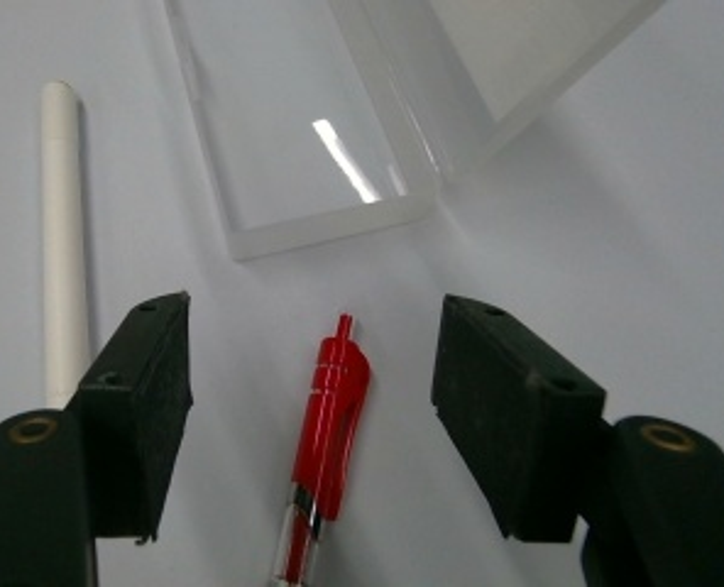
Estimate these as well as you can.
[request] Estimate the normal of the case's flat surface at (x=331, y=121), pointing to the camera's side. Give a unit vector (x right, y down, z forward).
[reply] [0.16, -0.38, -0.91]
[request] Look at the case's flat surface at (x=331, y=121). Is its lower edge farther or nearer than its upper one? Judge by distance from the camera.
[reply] nearer
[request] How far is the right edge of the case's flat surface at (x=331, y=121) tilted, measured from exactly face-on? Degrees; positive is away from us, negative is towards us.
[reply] 7
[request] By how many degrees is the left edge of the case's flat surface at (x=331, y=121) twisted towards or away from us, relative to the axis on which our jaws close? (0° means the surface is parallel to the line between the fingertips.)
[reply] 1 degree away
